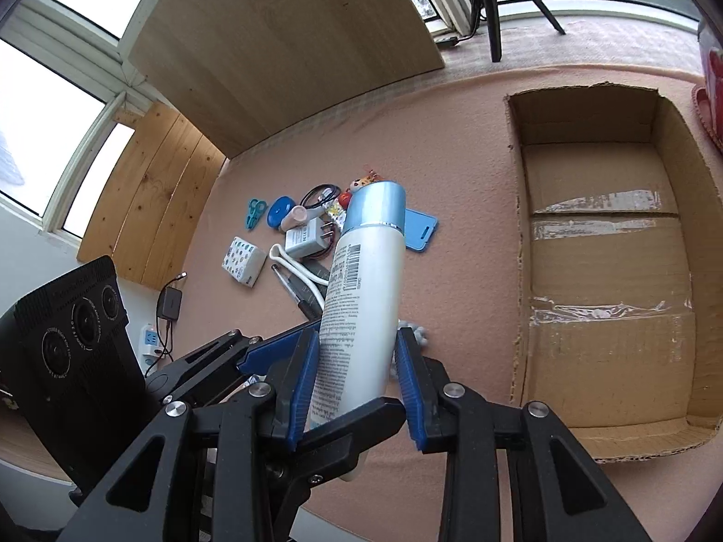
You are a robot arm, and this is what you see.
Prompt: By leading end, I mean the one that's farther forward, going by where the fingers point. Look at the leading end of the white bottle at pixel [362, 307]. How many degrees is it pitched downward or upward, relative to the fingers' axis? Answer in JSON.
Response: {"direction": "up", "degrees": 57}

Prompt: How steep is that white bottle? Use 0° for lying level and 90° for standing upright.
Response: 1 deg

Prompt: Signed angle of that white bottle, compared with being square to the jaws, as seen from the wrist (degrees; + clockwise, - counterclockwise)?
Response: 11

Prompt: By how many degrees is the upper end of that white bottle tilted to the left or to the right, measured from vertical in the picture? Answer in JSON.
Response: {"direction": "right", "degrees": 10}

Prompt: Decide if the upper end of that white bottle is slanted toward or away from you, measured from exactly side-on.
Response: away

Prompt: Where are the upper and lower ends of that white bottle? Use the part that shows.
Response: [382, 180] and [339, 433]

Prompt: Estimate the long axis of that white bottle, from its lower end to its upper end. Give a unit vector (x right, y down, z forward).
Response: [0.16, -0.94, 0.29]

